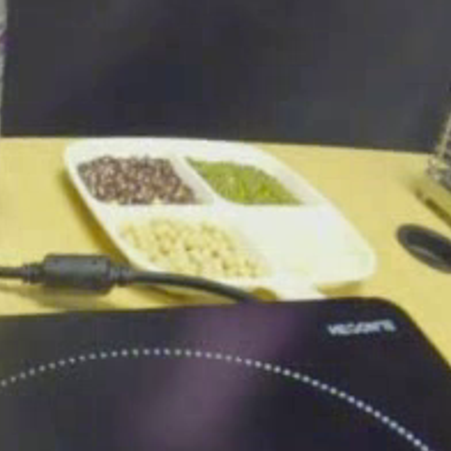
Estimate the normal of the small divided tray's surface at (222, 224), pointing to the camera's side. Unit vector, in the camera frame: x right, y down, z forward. x=0.23, y=-0.85, z=-0.48
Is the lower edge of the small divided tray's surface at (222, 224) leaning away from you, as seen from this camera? no
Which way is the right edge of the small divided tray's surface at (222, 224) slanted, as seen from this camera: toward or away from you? away
